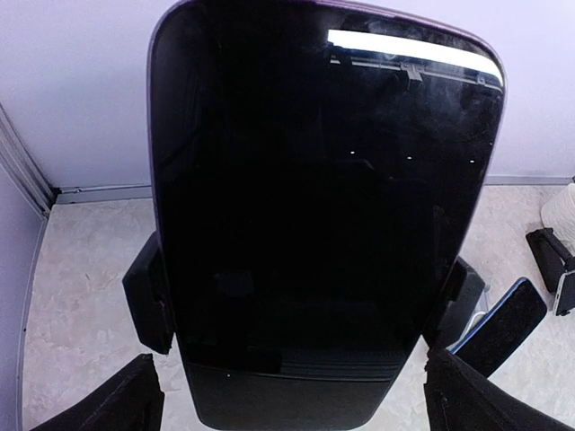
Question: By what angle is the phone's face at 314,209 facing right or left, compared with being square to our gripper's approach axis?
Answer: 1 deg left

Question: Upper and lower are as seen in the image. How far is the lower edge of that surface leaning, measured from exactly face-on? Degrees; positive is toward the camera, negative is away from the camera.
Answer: -23

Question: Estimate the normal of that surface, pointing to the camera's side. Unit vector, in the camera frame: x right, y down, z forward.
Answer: x=-0.01, y=0.41, z=-0.91

